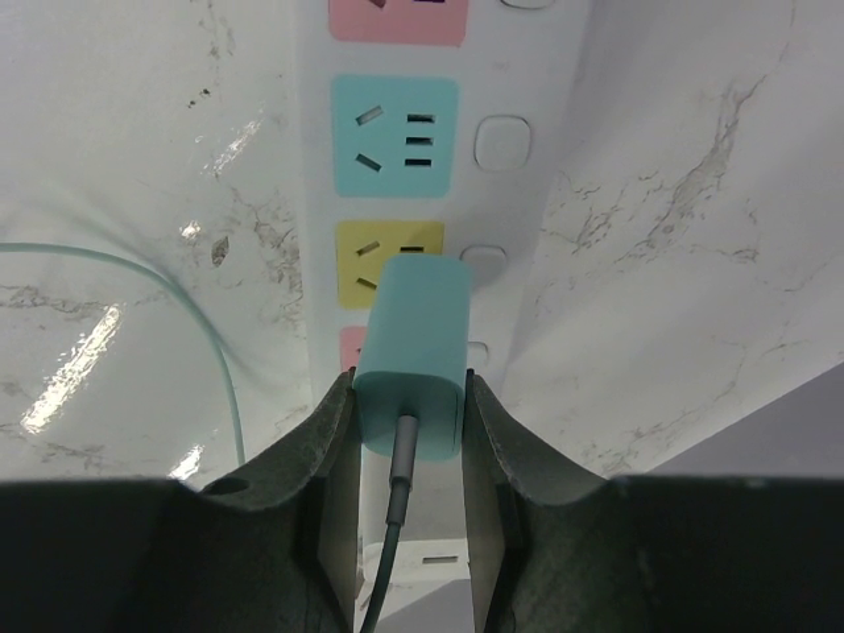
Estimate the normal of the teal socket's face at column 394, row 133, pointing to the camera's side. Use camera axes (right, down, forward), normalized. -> [0.13, 0.62, -0.78]
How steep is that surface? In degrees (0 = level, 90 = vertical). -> 1°
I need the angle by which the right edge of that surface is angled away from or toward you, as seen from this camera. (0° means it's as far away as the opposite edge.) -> Away by 5°
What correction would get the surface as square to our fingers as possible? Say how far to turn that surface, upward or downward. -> Turn it down by 11°
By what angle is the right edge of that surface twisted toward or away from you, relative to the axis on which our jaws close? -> Away by 7°
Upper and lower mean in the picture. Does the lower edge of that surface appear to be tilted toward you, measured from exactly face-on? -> No
